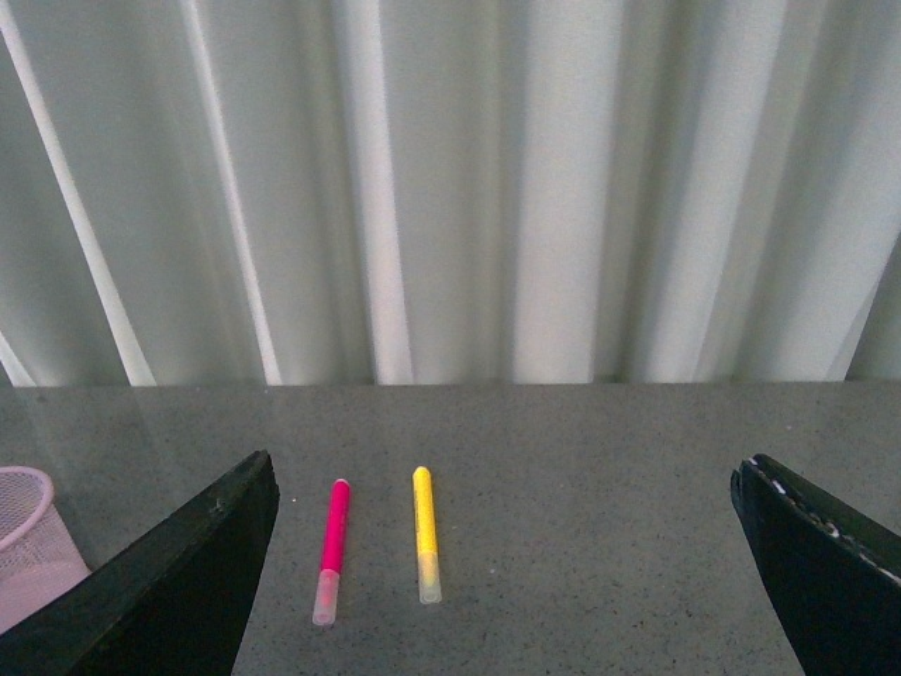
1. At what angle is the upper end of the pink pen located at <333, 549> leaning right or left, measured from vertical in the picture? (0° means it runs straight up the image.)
Right by 8 degrees
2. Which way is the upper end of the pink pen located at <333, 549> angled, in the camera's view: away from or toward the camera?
Away
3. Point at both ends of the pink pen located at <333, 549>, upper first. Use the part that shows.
<342, 479> and <323, 626>
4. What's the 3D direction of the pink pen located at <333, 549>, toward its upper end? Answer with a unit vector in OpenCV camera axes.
(-0.07, -0.50, 0.86)
